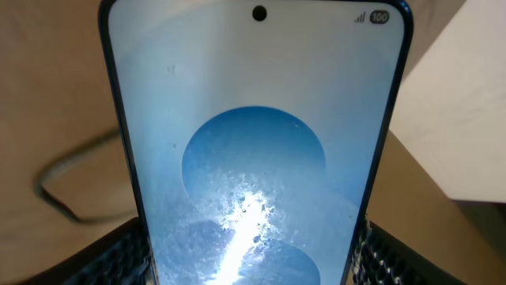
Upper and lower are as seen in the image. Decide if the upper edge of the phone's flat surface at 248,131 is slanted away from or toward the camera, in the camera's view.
toward
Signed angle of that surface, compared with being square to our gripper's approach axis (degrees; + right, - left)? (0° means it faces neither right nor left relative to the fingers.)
1
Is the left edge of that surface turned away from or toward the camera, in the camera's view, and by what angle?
0°
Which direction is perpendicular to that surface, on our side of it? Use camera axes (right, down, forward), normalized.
[0.01, 0.38, -0.92]
